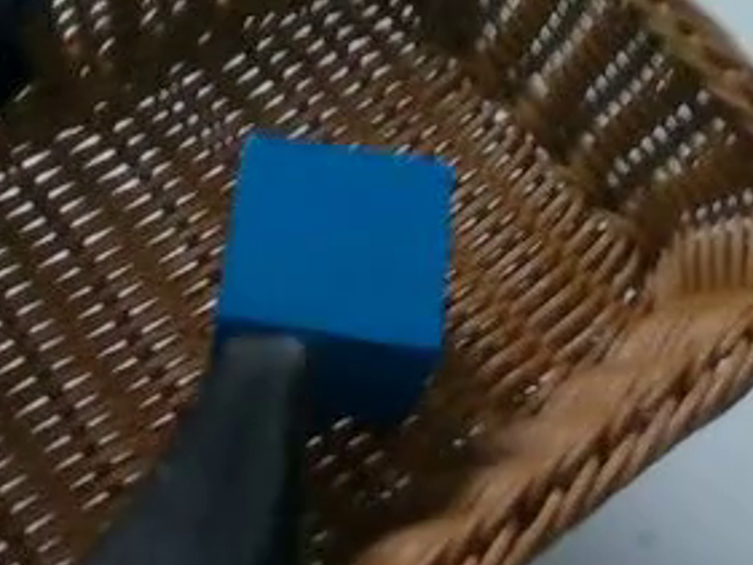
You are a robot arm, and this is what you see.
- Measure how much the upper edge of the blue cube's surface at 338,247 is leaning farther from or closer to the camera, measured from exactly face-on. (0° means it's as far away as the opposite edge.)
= Farther from the camera by 27°.
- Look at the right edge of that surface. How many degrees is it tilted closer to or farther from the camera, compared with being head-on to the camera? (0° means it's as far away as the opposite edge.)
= Farther from the camera by 9°.
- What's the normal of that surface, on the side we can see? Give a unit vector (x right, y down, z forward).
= (0.16, -0.44, -0.88)
